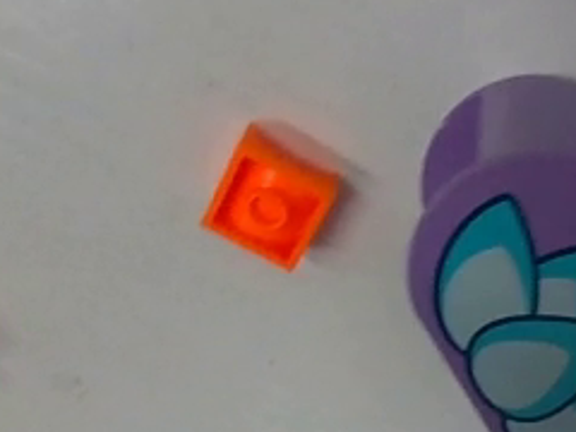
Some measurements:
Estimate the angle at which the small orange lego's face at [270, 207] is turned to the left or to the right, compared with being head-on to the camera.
10° left
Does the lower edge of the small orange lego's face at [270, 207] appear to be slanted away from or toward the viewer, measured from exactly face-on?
away
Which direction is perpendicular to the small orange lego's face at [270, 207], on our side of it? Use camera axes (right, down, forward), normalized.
x=-0.15, y=0.29, z=-0.95
